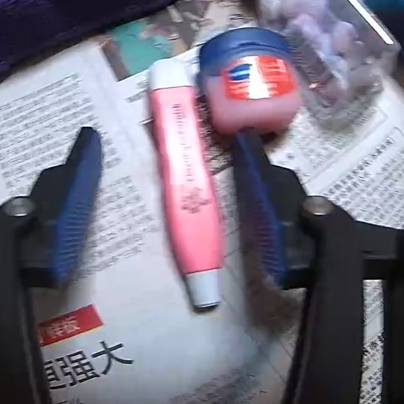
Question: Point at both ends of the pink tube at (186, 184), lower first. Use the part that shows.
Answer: (207, 307) and (166, 59)

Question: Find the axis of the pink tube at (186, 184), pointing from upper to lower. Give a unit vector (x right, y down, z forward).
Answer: (0.17, 0.97, -0.18)

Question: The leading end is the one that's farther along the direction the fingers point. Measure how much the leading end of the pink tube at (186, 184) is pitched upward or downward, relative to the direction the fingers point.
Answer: Upward by 38°

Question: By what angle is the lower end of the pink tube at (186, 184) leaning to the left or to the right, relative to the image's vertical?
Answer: To the right by 10°

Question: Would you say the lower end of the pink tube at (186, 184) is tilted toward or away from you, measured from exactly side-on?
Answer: Toward me

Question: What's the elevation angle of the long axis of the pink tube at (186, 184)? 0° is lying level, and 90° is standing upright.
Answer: 1°

